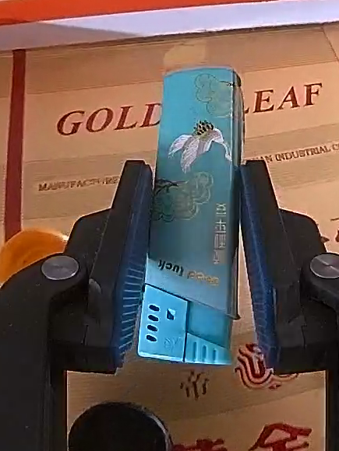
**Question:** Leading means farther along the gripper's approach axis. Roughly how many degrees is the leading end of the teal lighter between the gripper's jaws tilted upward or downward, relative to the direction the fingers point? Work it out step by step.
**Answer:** Ends: upper (x=205, y=67); lower (x=186, y=363)
Axis, lower to upper (right, down, forward): (0.08, -0.97, 0.24)
Fingers: (0.04, -0.59, 0.81)
Result: 40° upward

